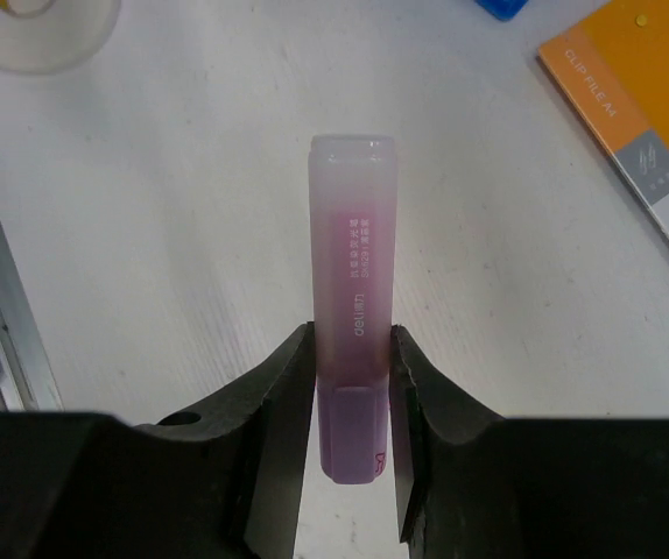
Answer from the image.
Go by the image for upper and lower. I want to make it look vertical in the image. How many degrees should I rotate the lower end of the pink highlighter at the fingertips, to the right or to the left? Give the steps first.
Ends: lower (357, 483); upper (348, 135)
Result: Turn it left by 1°
